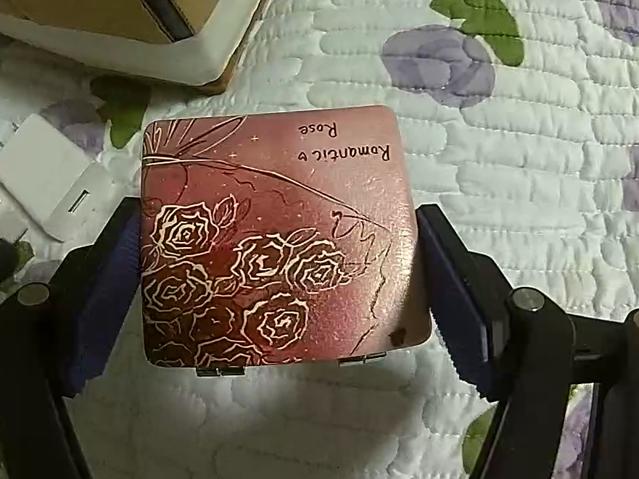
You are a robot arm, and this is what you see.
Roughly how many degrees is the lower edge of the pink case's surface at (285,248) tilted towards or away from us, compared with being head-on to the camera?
9 degrees towards
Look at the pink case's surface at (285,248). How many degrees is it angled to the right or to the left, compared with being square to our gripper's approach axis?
0 degrees
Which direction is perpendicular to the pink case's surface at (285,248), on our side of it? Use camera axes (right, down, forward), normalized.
x=0.08, y=-0.17, z=-0.98
